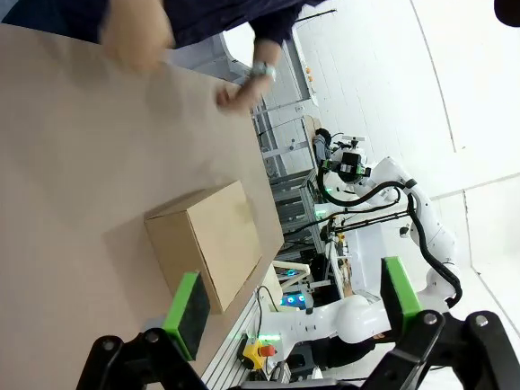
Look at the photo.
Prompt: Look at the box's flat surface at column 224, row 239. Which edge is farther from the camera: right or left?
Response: The right edge.

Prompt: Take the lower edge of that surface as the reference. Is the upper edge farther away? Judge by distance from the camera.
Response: Yes.

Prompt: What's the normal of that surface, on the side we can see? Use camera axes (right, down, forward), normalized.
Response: [0.93, -0.22, -0.31]

